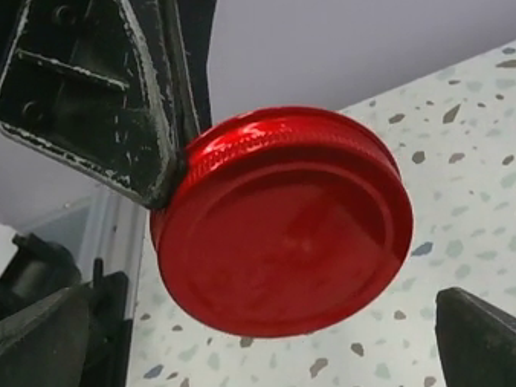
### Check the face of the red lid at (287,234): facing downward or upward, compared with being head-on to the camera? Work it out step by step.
Normal (right, down, forward): [0.15, 0.57, -0.81]
Result: Downward.

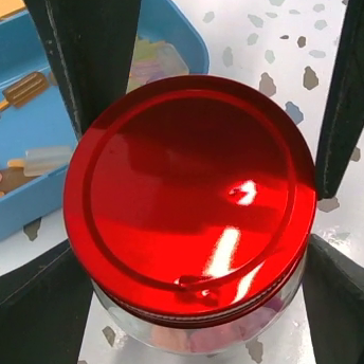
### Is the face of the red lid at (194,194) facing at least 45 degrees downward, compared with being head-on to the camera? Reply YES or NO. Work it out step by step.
Normal (right, down, forward): [-0.07, -0.38, -0.92]
Result: NO

